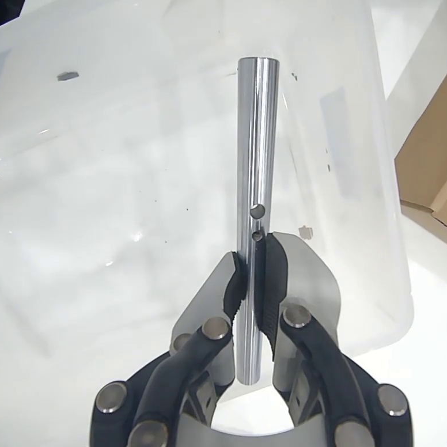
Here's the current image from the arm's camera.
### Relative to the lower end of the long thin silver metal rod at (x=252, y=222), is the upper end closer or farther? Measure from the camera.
Closer

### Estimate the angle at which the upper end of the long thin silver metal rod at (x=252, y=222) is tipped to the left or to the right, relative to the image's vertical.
Right by 2°

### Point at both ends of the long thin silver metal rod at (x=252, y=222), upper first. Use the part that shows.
(x=258, y=57) and (x=245, y=384)

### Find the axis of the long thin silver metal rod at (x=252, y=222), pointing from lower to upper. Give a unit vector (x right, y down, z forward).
(0.01, -0.98, -0.22)

